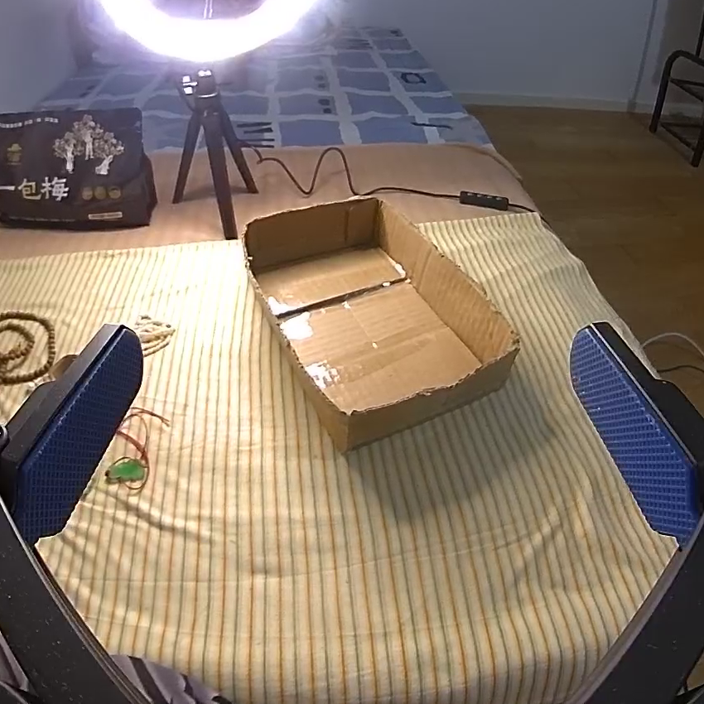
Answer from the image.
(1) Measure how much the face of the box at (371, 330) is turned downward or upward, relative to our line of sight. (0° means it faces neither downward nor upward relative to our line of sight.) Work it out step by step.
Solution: Normal (right, down, forward): [0.04, -0.67, -0.75]
Result: up by 44°
